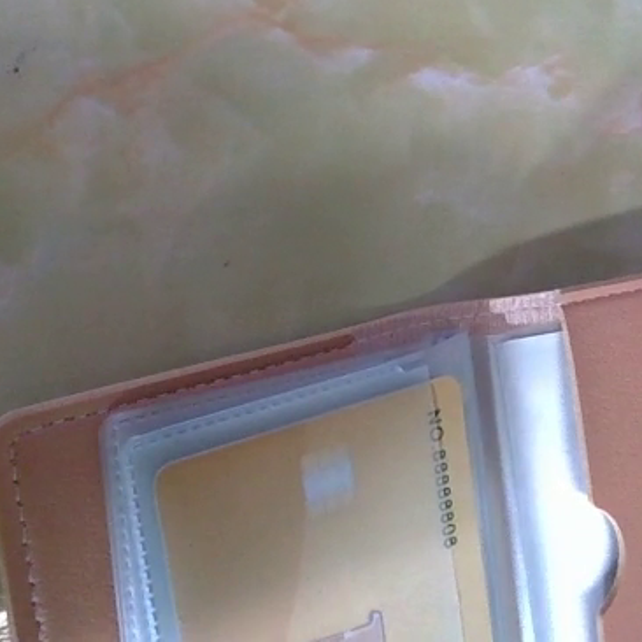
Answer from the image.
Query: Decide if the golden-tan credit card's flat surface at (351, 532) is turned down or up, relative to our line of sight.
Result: Down
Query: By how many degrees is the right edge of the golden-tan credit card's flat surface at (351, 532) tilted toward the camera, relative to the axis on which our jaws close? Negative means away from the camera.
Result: -27
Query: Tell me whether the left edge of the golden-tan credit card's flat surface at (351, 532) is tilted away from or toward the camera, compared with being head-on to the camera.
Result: Toward the camera
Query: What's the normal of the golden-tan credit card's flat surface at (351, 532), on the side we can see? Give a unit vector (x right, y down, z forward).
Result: (0.44, 0.12, -0.89)
